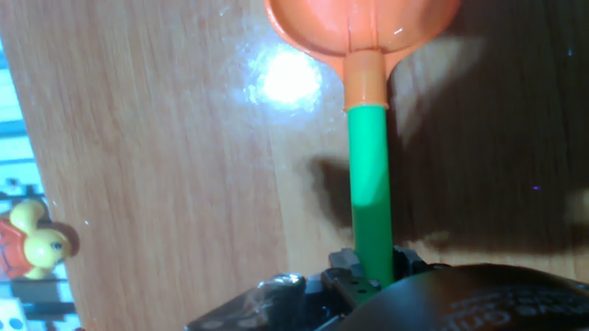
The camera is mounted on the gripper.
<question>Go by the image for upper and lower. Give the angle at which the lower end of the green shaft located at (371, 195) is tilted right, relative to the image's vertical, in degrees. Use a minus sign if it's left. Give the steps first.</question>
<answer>Ends: lower (375, 288); upper (368, 105)
Result: 2</answer>
